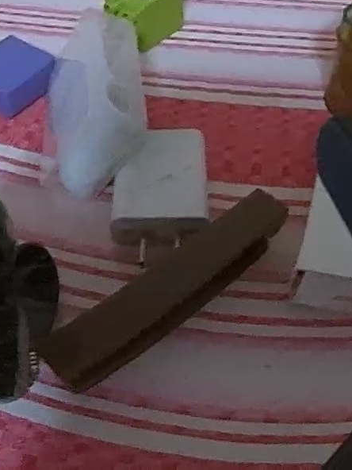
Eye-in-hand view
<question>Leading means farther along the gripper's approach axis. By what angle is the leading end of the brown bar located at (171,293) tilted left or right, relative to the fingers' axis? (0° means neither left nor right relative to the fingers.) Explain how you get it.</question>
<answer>Ends: right (279,199); left (52,372)
Axis, left to right (right, down, forward): [0.72, -0.56, 0.41]
Fingers: [-0.12, -0.71, 0.69]
Result: Right by 53 degrees</answer>
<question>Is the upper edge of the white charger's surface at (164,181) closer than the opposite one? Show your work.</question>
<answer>Normal (right, down, forward): [0.03, -0.51, -0.86]
Result: Nope</answer>
